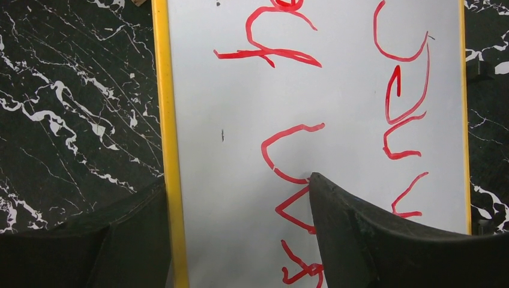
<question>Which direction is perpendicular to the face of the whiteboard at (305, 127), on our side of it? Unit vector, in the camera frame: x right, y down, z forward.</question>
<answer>x=0.45, y=0.01, z=-0.89</answer>
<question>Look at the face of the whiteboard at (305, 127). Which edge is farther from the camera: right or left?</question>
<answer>Right</answer>
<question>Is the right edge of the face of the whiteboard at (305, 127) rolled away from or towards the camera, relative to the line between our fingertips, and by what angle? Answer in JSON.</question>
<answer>{"direction": "away", "degrees": 26}</answer>
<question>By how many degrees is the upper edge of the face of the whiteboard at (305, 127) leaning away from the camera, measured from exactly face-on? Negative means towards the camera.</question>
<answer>3</answer>
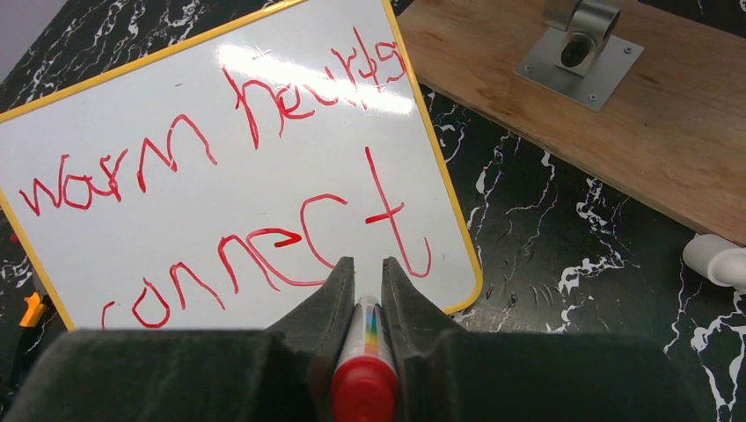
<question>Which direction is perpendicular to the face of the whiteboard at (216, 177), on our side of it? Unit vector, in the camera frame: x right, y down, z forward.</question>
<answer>x=0.01, y=0.15, z=-0.99</answer>
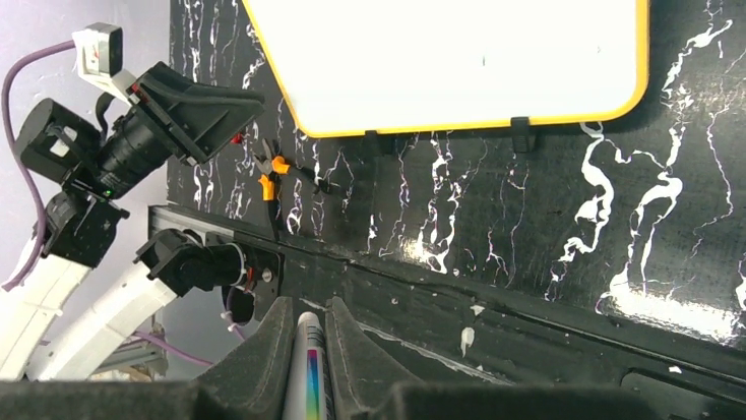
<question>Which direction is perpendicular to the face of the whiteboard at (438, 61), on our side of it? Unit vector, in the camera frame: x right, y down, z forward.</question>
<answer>x=-0.65, y=0.53, z=-0.54</answer>
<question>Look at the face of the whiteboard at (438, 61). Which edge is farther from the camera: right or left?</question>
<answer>Left</answer>
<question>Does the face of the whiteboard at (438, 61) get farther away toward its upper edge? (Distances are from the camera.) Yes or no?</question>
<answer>No</answer>
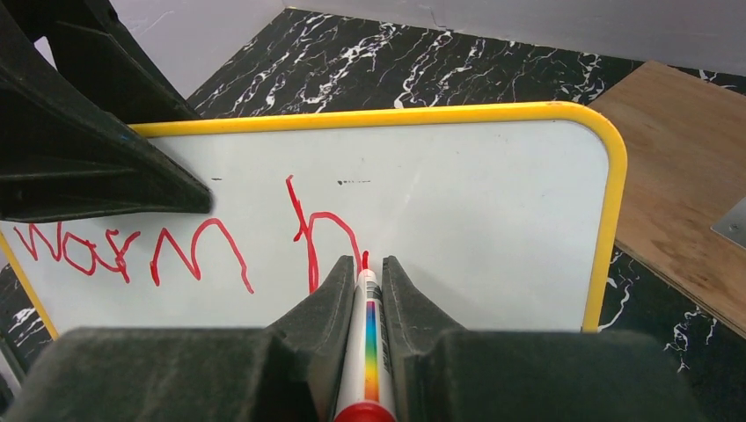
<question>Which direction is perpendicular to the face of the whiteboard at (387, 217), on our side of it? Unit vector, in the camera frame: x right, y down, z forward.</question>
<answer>x=-0.26, y=0.35, z=-0.90</answer>
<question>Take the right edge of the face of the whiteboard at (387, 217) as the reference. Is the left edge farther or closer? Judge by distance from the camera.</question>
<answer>Farther</answer>
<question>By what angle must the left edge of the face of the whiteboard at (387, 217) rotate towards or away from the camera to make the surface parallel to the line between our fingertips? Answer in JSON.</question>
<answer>{"turn": "towards", "degrees": 16}</answer>
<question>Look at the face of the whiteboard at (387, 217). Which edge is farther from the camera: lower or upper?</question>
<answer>Lower</answer>
